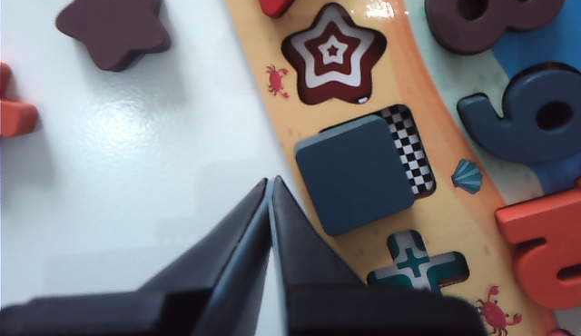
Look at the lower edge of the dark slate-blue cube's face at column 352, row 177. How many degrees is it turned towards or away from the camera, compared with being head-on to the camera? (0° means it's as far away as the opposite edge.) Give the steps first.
Normal (right, down, forward): (-0.11, 0.27, -0.96)
Result: Away from the camera by 17 deg
